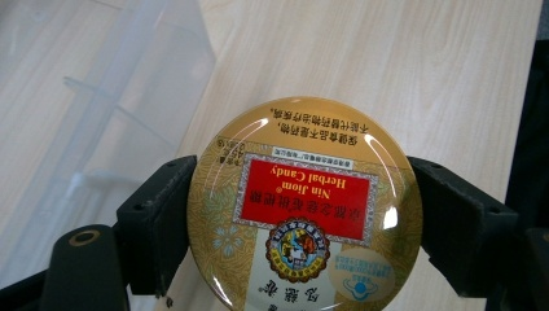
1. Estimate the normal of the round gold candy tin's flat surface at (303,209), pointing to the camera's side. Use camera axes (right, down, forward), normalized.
(0.00, -0.13, -0.99)
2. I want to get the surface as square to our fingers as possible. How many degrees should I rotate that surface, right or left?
0°
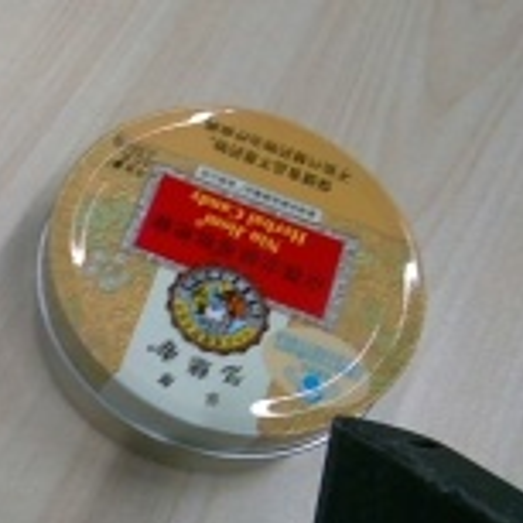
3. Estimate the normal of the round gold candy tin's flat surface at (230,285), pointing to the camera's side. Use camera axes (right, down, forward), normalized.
(0.37, -0.51, -0.78)
